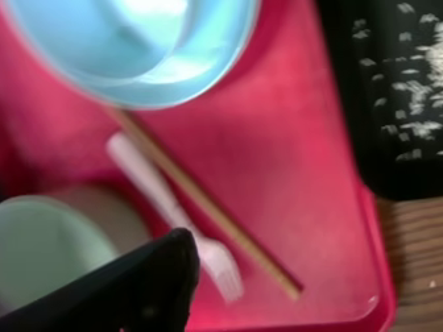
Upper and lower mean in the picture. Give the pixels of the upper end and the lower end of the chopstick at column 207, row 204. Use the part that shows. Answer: column 109, row 106 and column 299, row 296
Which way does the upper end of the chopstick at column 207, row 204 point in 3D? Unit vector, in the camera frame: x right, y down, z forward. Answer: x=-0.68, y=-0.74, z=0.02
